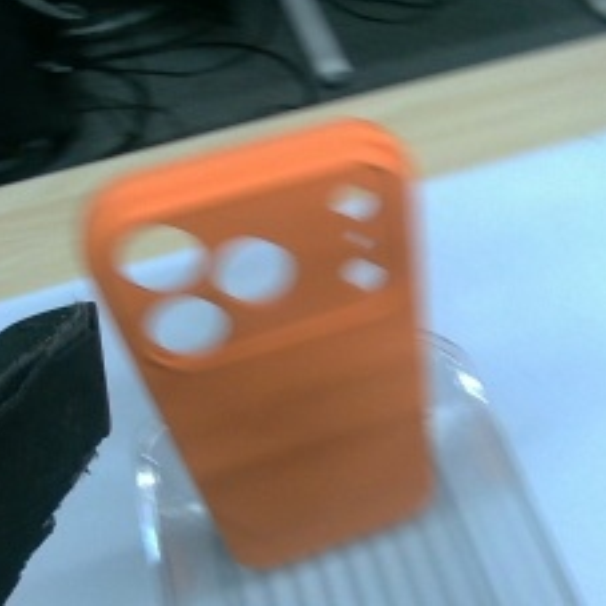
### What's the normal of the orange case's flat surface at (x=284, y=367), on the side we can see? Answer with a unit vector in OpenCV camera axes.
(0.22, 0.60, -0.77)

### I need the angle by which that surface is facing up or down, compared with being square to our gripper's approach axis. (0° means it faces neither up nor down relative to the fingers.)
19 deg down

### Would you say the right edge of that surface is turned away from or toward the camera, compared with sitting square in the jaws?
away from the camera

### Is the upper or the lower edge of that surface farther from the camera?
the lower edge

